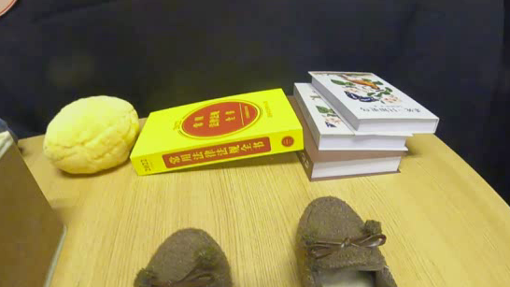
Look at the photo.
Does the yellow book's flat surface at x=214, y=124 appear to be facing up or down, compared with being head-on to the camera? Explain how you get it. Normal (right, down, forward): (-0.14, -0.82, -0.55)
Result: up
